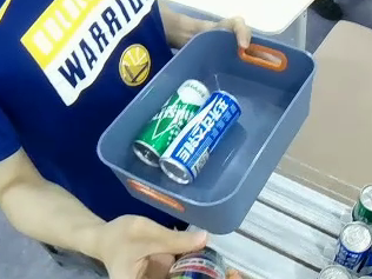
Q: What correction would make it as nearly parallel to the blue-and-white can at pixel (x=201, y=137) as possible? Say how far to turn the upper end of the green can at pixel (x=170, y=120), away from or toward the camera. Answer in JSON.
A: {"turn": "away", "degrees": 2}
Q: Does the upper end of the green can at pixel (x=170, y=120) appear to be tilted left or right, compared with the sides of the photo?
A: right
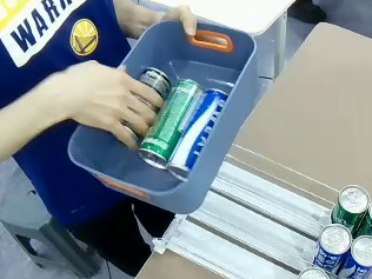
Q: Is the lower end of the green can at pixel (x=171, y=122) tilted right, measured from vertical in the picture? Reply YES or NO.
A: NO
